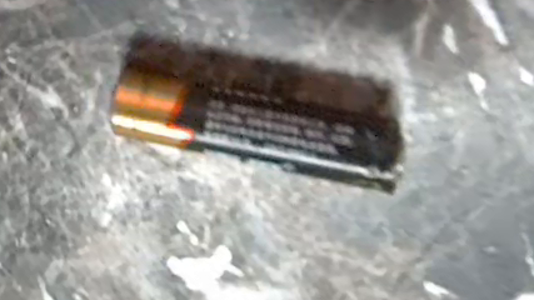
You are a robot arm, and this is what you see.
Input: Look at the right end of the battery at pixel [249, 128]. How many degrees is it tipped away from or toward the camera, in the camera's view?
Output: Toward by 5°.
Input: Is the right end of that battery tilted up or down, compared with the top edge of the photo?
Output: Down.
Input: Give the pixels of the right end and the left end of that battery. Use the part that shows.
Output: [400, 160] and [113, 98]
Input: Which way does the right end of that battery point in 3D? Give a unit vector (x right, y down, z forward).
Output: (0.98, 0.17, -0.06)
